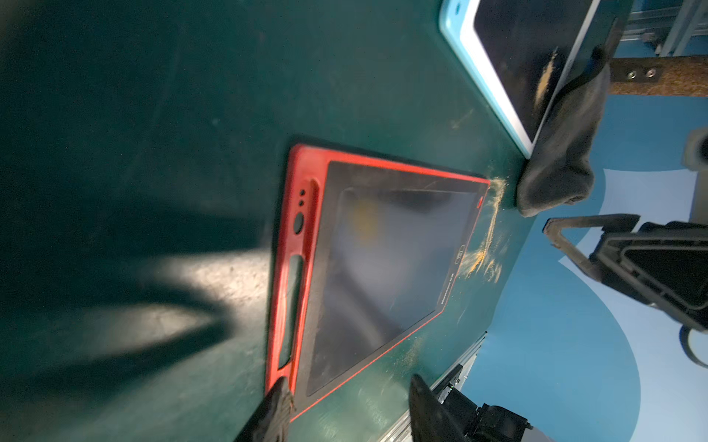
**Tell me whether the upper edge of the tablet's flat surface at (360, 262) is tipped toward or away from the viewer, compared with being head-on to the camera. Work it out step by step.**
Normal (right, down, forward): [0.68, 0.36, -0.64]
Result: toward

